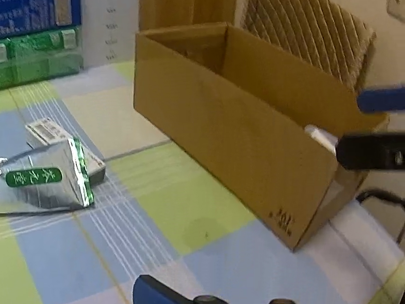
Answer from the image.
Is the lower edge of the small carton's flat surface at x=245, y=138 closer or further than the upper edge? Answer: further
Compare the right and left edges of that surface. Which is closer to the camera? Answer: right
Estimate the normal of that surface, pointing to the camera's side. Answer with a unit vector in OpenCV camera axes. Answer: [-0.71, 0.30, -0.63]
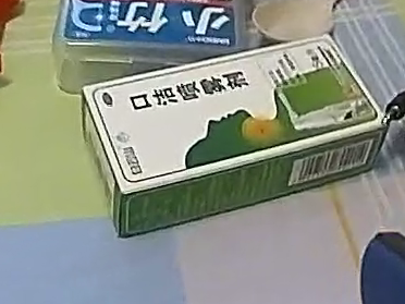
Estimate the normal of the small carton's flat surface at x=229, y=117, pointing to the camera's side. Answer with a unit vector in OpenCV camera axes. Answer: [0.09, -0.61, -0.79]
